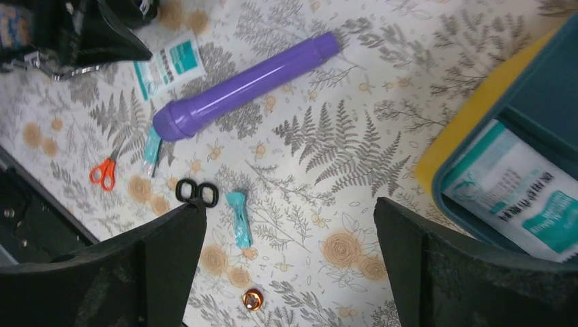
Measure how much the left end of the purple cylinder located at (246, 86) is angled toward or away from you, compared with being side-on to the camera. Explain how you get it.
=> Ends: left (157, 134); right (335, 39)
Axis, right to left (right, down, forward): (-0.89, 0.40, 0.21)
Result: 14 deg away.
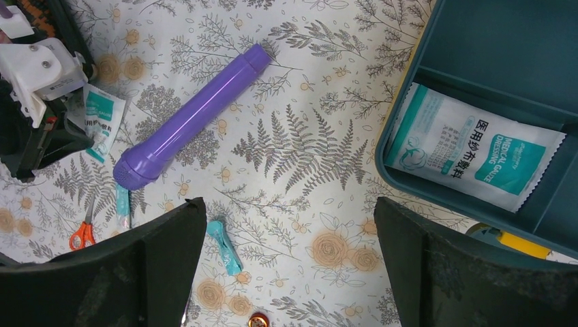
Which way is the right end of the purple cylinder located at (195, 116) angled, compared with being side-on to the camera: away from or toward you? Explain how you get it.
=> Ends: right (265, 51); left (120, 185)
Axis, left to right (right, down, forward): (0.77, -0.62, -0.18)
Result: Toward.
